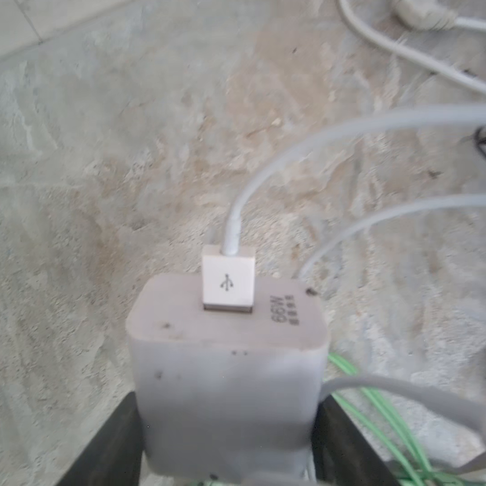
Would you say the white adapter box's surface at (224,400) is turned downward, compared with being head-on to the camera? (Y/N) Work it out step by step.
Normal (right, down, forward): x=-0.02, y=0.38, z=-0.92
Result: Y

